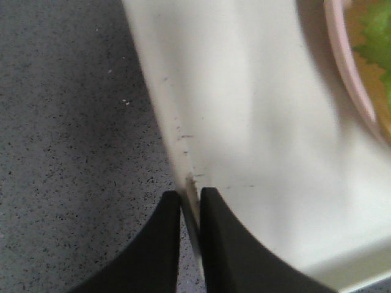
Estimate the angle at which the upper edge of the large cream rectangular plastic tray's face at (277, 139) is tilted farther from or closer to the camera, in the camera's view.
closer to the camera by 4 degrees
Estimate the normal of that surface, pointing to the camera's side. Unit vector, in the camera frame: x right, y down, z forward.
(0.02, 0.08, -1.00)
